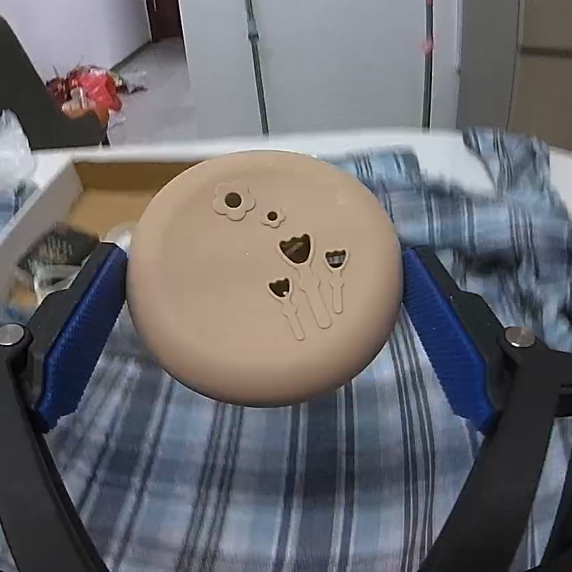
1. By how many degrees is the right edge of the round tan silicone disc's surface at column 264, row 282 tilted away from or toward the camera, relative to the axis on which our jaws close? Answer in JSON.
{"direction": "toward", "degrees": 1}
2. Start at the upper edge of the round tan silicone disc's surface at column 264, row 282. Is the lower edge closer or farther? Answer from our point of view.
closer
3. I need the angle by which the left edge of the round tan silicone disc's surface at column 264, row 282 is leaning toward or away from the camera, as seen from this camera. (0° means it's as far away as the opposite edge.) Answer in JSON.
{"direction": "none", "degrees": 0}
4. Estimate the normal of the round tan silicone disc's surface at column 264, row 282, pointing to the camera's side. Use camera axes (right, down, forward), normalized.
x=0.04, y=-0.38, z=-0.92
